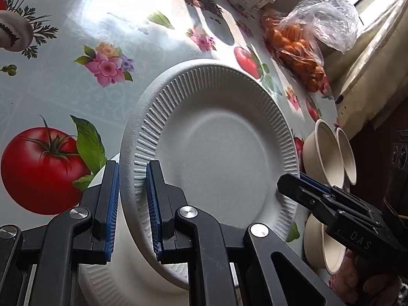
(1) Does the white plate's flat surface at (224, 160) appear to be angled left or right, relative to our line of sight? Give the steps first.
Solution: Normal (right, down, forward): x=0.60, y=-0.19, z=-0.77
Result: Right.
